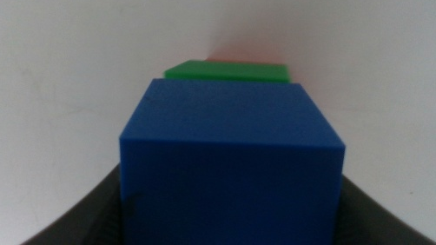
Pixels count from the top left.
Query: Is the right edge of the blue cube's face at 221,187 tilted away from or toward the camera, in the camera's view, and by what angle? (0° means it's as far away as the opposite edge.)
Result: away by 3 degrees
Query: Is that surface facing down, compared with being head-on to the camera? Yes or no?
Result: yes
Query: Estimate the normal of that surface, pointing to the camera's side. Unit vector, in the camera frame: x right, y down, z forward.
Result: [0.04, 0.24, -0.97]
